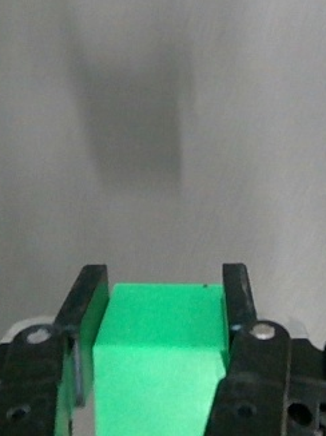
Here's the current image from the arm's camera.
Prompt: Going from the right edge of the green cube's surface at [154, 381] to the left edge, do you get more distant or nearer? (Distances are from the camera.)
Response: more distant

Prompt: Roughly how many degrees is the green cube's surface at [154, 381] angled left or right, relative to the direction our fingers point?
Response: 4° left

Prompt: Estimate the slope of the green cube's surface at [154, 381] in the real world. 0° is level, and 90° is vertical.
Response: 6°

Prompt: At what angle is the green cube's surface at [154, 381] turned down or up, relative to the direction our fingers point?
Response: 1° down

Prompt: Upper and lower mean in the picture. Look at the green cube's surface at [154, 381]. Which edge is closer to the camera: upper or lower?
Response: upper

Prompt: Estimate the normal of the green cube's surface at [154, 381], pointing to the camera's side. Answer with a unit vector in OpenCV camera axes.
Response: (-0.13, 0.29, -0.95)

